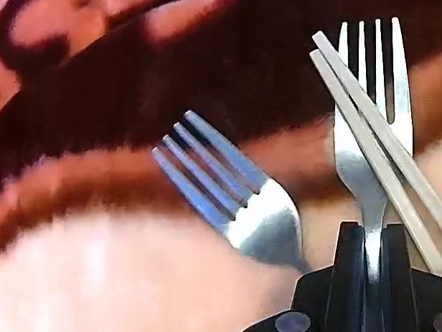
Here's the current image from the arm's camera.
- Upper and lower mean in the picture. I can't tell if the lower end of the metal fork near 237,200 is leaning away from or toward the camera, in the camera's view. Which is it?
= Toward the camera
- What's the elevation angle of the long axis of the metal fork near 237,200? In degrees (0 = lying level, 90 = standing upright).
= 7 degrees
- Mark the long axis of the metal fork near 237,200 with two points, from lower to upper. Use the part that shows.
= 308,270 and 170,127
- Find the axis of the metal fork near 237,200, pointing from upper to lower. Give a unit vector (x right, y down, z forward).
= (0.65, 0.67, -0.37)
